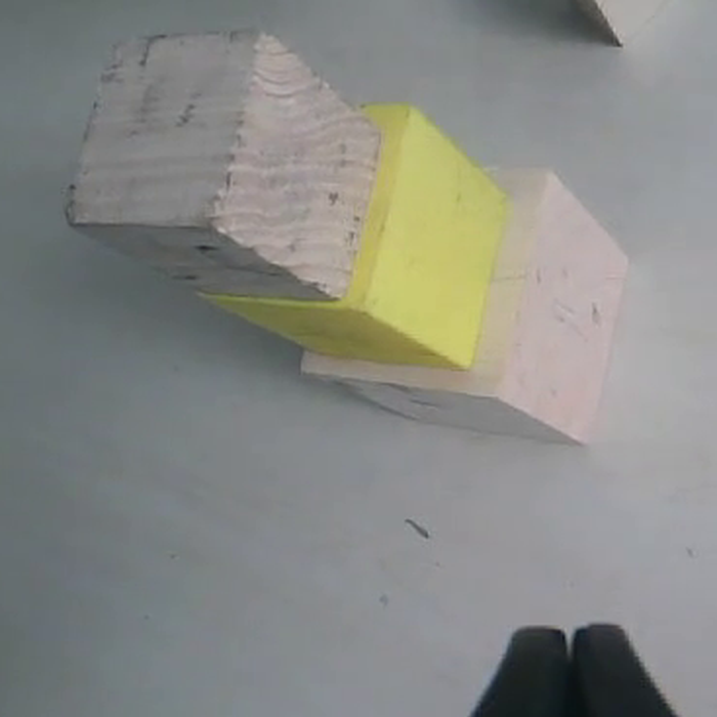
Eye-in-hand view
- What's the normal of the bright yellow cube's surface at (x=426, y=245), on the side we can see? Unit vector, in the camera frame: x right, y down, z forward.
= [0.78, 0.09, -0.62]
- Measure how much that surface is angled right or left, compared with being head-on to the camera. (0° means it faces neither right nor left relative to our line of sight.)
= right by 55 deg
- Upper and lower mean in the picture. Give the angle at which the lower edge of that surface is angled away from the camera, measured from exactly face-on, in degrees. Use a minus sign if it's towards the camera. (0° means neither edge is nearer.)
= 3
